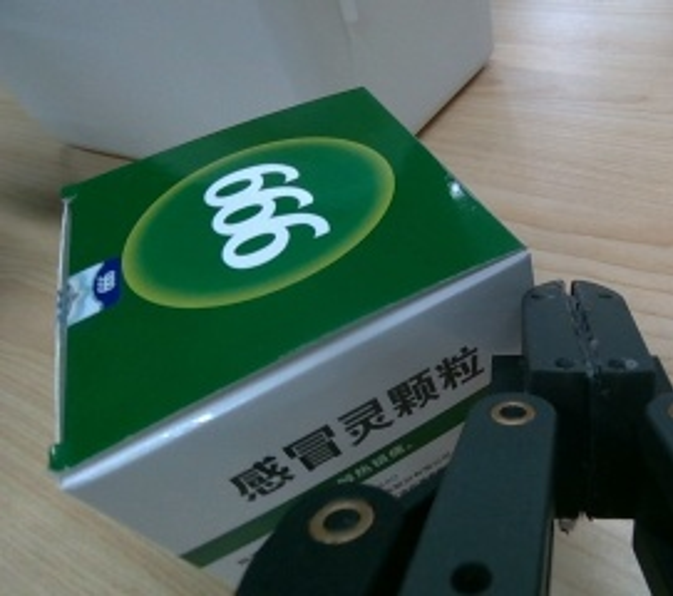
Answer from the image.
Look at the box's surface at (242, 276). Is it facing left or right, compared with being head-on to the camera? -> Left
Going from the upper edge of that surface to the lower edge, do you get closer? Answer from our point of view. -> Yes
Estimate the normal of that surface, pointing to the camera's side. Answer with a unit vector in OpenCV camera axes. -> (-0.31, -0.69, -0.66)
